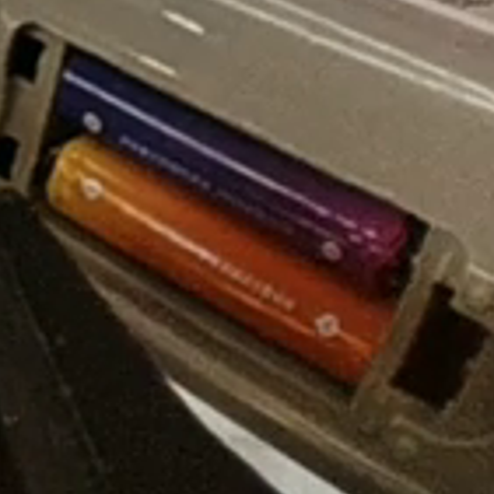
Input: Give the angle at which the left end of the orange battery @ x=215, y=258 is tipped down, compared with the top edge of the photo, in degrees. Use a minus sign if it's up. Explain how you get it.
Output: Ends: left x=56, y=159; right x=376, y=354
Result: -31
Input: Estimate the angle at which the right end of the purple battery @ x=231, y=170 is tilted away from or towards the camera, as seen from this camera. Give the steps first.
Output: Ends: right x=406, y=263; left x=58, y=75
Axis, left to right (right, down, forward): x=0.81, y=0.48, z=-0.34
Result: 23° towards
